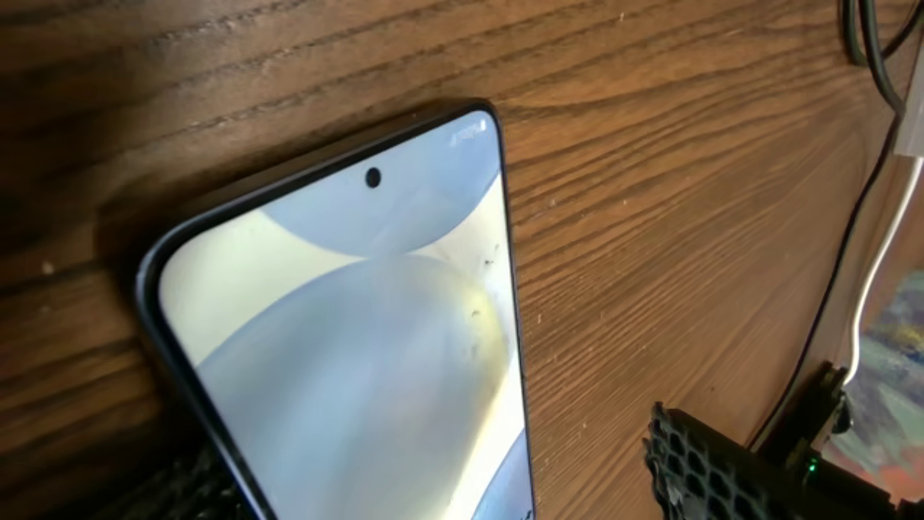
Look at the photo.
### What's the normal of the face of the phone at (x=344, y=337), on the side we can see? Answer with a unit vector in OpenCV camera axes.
x=0.69, y=0.24, z=-0.68

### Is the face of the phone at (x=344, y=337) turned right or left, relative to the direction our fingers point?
right

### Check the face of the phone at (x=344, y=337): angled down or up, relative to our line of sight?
down

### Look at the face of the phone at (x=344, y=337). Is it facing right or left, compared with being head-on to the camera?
right

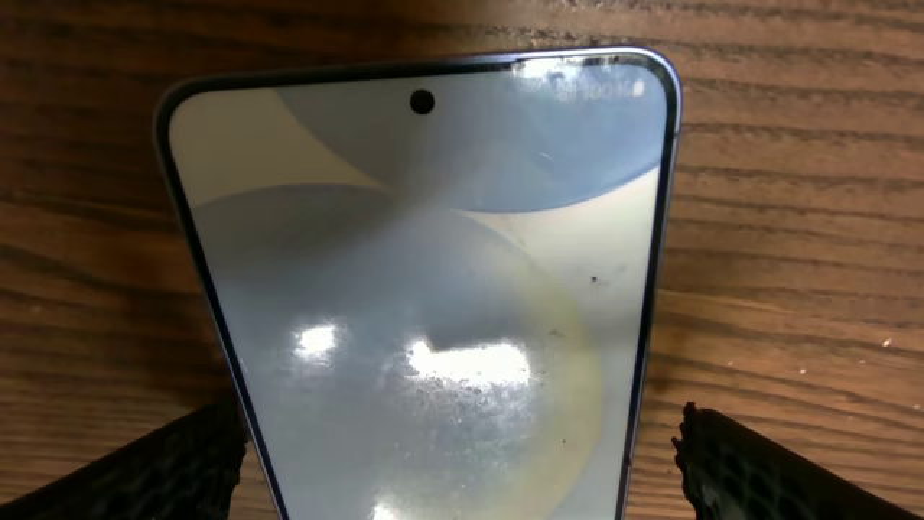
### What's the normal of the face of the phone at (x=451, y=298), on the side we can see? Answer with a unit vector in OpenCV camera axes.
x=0.06, y=0.44, z=-0.90

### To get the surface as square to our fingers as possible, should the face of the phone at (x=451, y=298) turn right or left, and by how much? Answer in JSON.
{"turn": "left", "degrees": 4}

